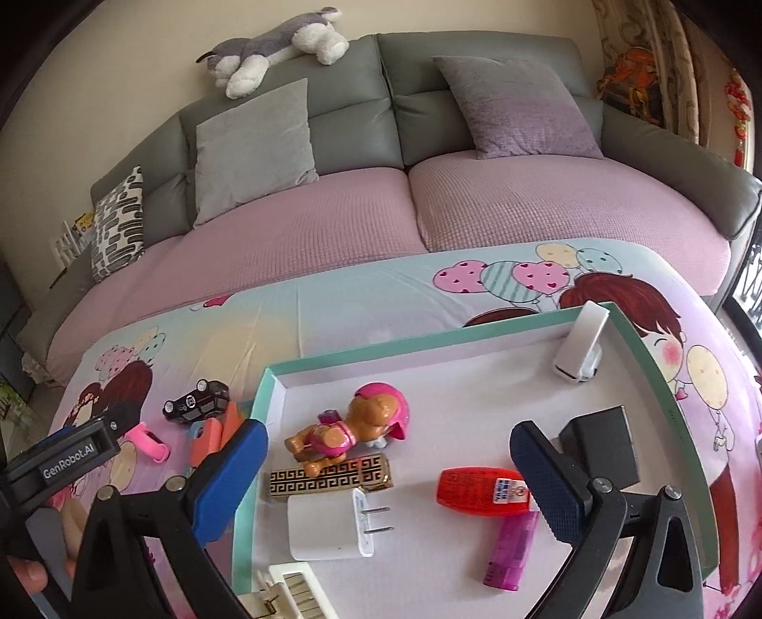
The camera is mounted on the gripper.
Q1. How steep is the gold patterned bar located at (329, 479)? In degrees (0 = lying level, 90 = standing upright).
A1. 2 degrees

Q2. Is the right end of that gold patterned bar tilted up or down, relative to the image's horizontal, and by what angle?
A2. 10 degrees up

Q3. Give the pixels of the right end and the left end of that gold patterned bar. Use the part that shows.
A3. (390, 467) and (267, 488)

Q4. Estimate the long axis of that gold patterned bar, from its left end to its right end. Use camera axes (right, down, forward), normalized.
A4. [0.96, -0.28, -0.04]

